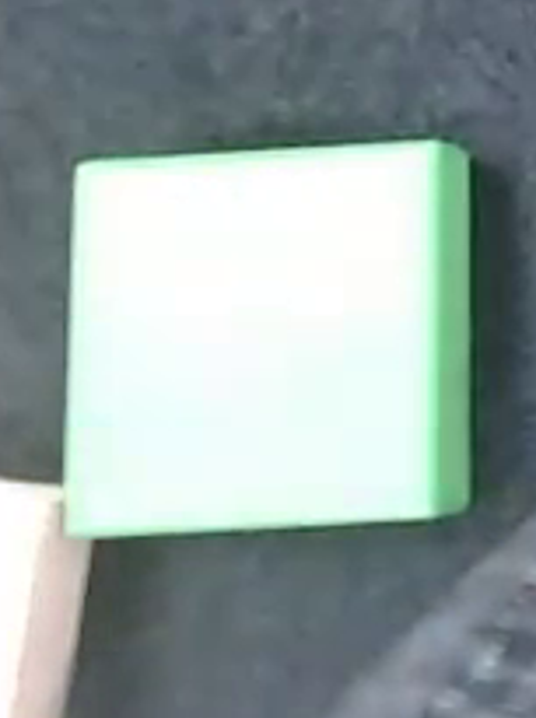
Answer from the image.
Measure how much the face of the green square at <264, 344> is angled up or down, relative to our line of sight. Up by 1°.
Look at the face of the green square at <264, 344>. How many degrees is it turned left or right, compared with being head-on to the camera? Left by 27°.
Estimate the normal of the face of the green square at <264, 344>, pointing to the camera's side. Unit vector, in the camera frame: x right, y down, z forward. (-0.46, -0.02, -0.89)
